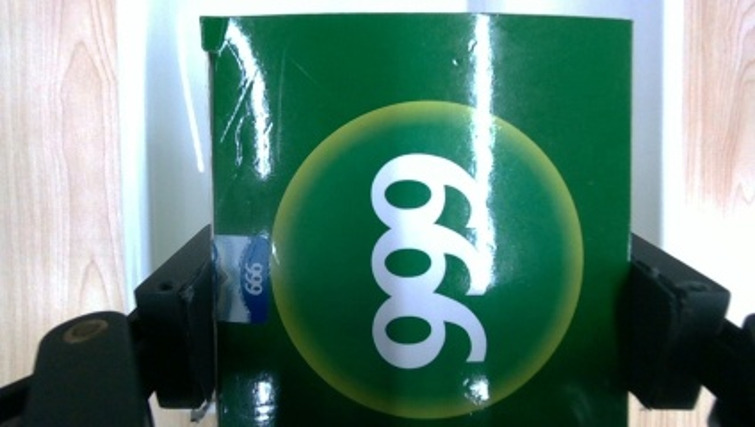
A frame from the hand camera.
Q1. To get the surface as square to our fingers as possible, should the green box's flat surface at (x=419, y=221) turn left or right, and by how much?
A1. turn it 1° left

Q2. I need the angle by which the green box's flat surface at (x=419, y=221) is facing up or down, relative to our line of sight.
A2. 5° down

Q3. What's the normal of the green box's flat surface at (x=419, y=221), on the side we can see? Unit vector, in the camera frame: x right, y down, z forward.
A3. (0.02, 0.07, -1.00)

